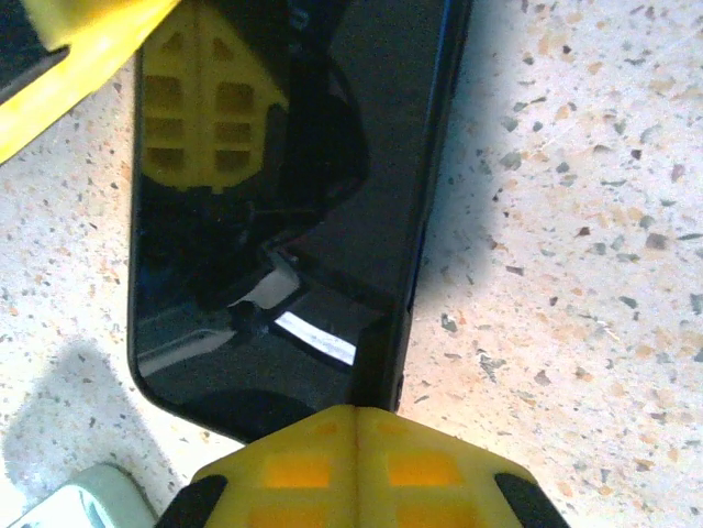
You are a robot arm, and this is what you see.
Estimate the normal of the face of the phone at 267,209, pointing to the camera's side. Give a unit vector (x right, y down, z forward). [-0.33, 0.16, -0.93]
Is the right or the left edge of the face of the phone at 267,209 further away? the left edge
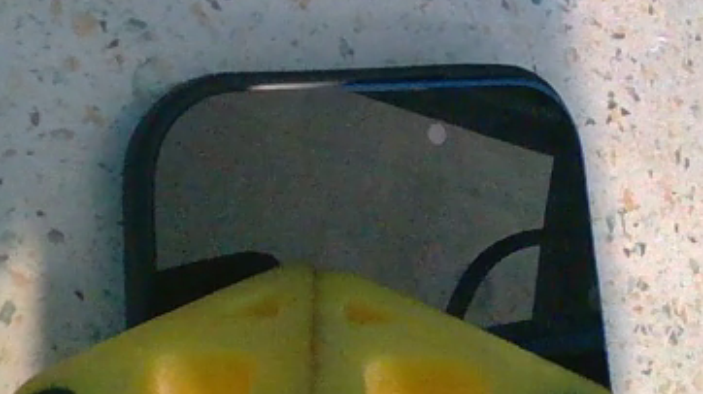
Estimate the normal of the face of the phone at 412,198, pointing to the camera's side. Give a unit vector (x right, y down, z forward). [0.54, 0.10, -0.83]
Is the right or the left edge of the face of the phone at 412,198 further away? the right edge
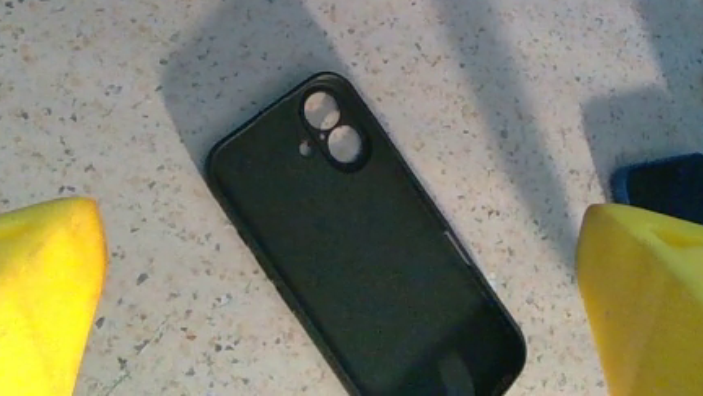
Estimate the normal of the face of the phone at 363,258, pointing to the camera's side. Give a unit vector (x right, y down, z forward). [0.39, -0.10, -0.91]
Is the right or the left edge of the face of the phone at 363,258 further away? the right edge
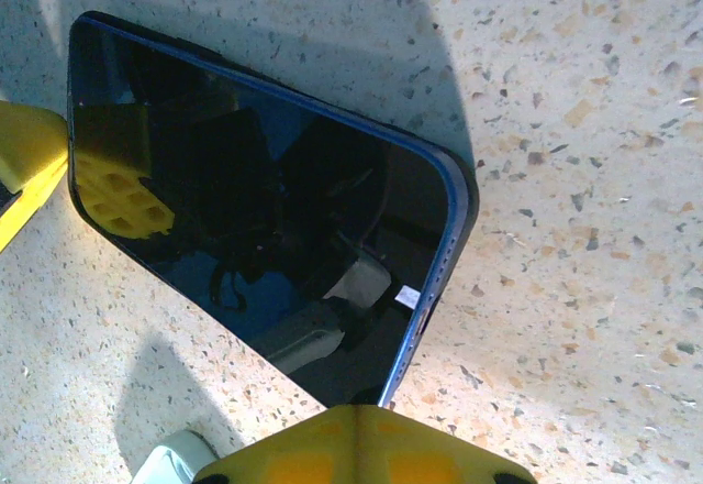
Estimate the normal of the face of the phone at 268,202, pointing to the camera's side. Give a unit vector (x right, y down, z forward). [-0.50, 0.16, -0.85]
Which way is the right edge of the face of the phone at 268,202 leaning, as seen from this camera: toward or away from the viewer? toward the viewer
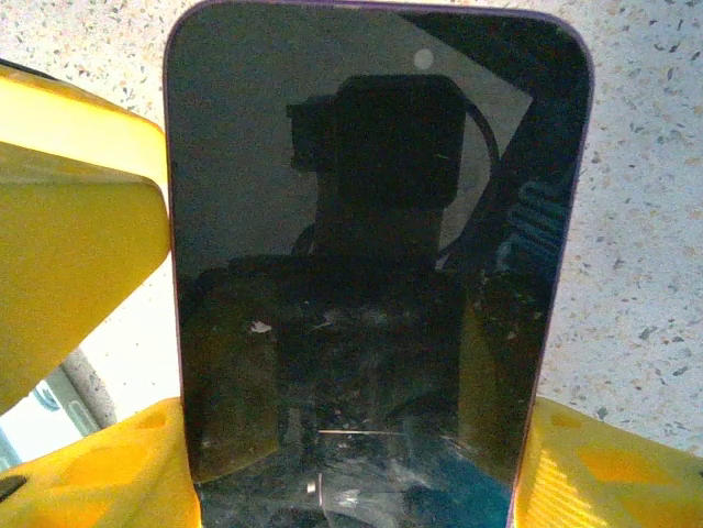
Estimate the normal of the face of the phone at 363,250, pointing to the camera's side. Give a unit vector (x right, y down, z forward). [-0.05, 0.25, -0.97]
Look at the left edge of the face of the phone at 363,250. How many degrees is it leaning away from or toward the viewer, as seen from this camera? away from the viewer by 1 deg
